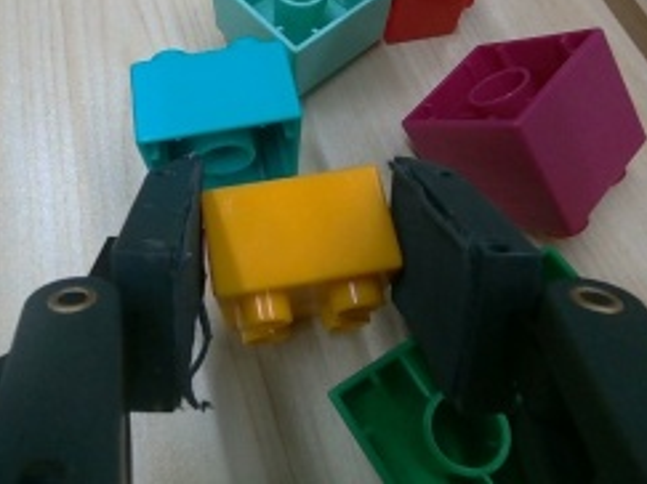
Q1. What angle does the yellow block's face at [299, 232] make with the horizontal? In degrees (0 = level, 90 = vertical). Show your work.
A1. Normal (right, down, forward): (0.21, -0.24, -0.95)
Up: (0.08, -0.35, -0.93)
Result: 10°.

